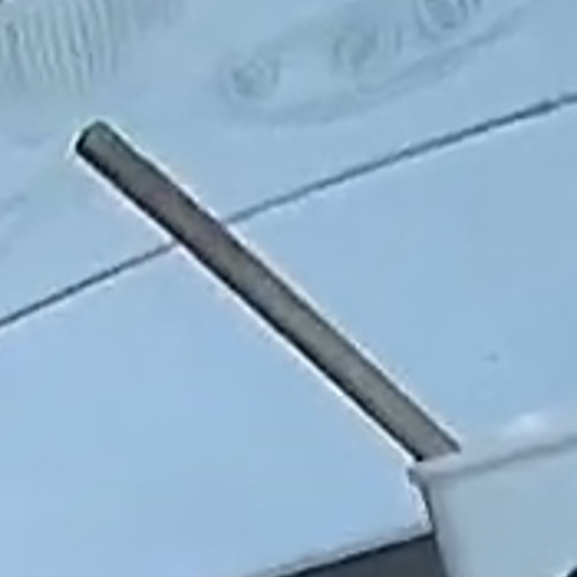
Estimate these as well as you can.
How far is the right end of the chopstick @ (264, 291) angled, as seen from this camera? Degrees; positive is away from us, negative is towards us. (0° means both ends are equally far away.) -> -1
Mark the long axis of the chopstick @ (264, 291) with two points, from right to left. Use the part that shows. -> (444, 458) and (83, 130)
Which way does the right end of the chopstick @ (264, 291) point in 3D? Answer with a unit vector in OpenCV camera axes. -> (0.72, 0.70, -0.02)
